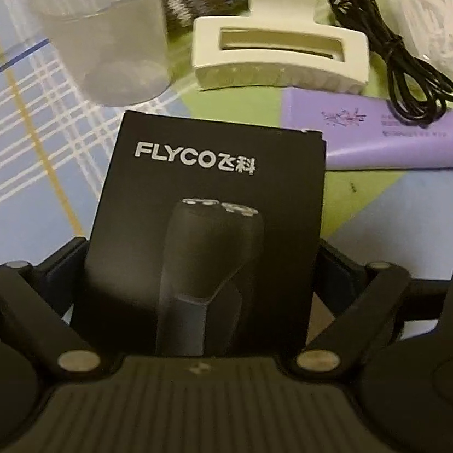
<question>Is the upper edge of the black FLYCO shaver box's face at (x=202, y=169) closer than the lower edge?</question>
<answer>no</answer>
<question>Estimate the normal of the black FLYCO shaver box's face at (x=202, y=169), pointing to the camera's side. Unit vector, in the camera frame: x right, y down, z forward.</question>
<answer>[0.04, -0.19, -0.98]</answer>
